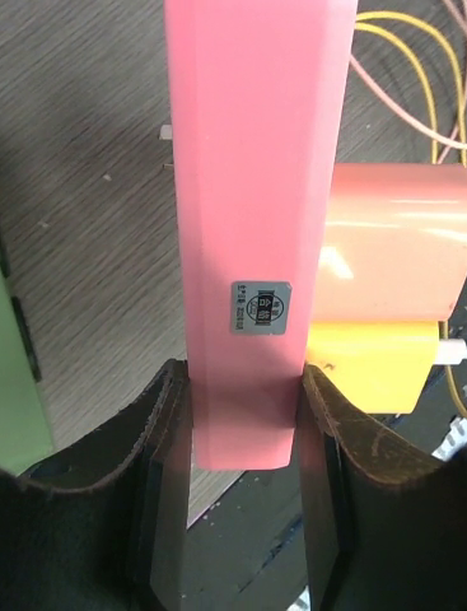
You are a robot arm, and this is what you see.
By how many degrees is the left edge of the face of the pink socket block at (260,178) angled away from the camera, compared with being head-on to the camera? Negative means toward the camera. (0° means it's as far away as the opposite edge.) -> -4
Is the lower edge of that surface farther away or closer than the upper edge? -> Farther away
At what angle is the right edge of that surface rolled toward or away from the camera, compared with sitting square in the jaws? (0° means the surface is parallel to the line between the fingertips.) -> 3° away from the camera
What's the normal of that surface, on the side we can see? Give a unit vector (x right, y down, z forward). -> x=0.02, y=0.64, z=-0.77
